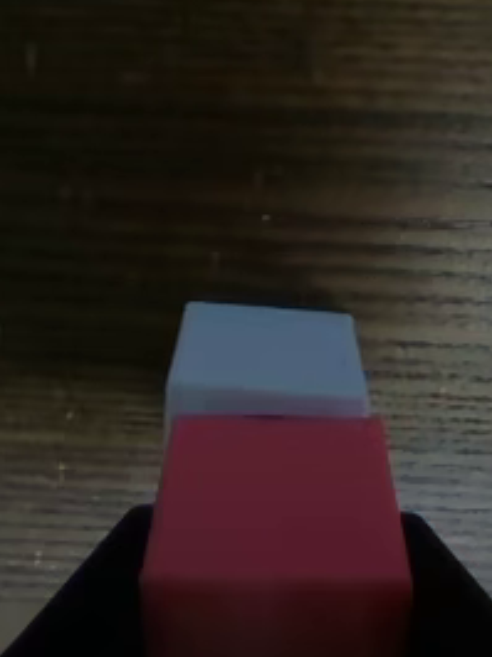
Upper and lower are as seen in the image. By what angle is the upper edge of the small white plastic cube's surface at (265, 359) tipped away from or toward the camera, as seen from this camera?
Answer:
59 deg away
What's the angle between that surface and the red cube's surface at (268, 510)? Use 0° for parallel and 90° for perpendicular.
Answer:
2 deg
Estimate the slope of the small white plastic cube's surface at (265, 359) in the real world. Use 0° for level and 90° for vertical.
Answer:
85 deg
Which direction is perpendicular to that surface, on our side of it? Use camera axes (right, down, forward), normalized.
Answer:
(0.06, -0.87, -0.49)
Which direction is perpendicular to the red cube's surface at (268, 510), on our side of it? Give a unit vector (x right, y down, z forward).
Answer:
(0.02, -0.87, -0.50)
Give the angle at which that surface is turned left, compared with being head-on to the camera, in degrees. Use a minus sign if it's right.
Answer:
-3
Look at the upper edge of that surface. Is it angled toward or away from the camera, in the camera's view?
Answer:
away
